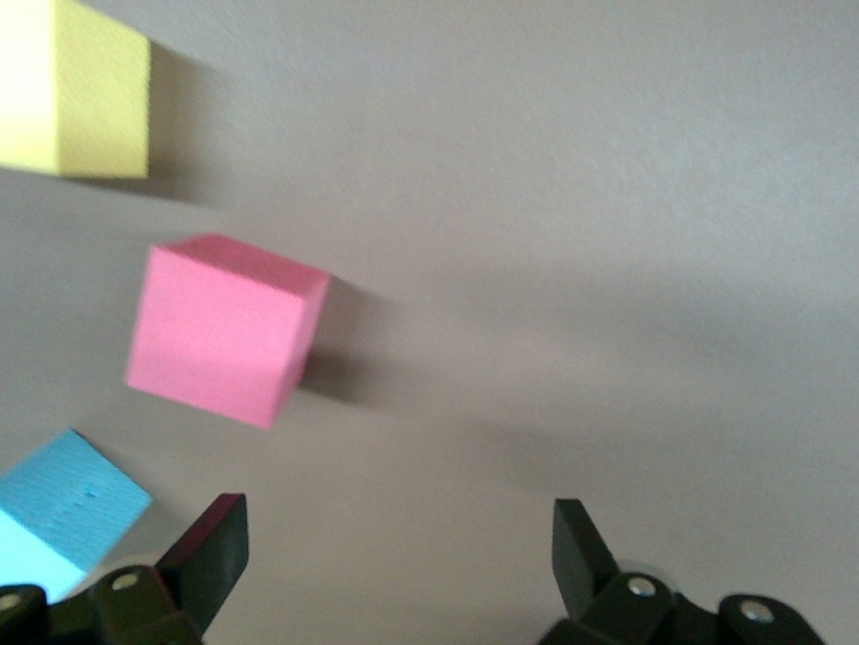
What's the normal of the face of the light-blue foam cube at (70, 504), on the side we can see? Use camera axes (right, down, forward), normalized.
[0.73, -0.65, -0.20]

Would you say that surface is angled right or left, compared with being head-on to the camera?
Right.

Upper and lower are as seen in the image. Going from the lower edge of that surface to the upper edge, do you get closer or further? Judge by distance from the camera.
Further.

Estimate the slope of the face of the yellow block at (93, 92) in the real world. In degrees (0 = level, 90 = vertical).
88 deg.

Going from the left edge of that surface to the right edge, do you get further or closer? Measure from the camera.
Further.

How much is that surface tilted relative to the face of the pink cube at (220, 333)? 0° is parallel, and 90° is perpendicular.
88 deg.

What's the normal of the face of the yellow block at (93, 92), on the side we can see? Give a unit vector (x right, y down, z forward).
[0.99, 0.16, 0.01]

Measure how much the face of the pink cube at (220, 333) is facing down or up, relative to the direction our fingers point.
11 deg down.

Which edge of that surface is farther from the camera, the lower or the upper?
The lower edge.

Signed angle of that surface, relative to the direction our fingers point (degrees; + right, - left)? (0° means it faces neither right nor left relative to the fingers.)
1

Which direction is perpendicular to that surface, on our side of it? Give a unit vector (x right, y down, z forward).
[0.00, 0.26, -0.97]

